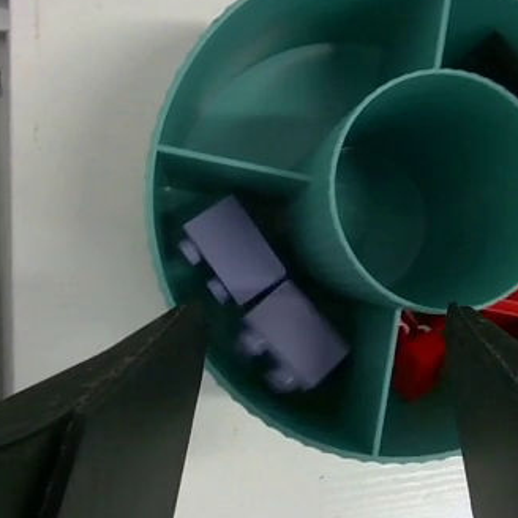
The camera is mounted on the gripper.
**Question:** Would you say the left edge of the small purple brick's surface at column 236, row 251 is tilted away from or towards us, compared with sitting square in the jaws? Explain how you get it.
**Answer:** Normal (right, down, forward): x=0.08, y=0.02, z=-1.00
Line between the fingertips: x=0.99, y=-0.01, z=-0.14
Result: towards

